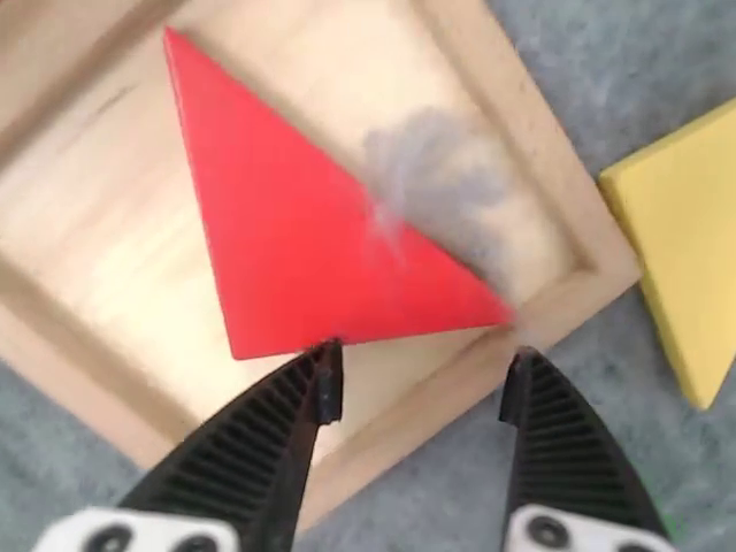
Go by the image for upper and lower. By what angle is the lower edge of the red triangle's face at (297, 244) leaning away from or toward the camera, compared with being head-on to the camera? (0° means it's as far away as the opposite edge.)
13 deg away from the camera.

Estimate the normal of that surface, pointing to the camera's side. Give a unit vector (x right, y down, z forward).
(0.07, 0.28, -0.96)

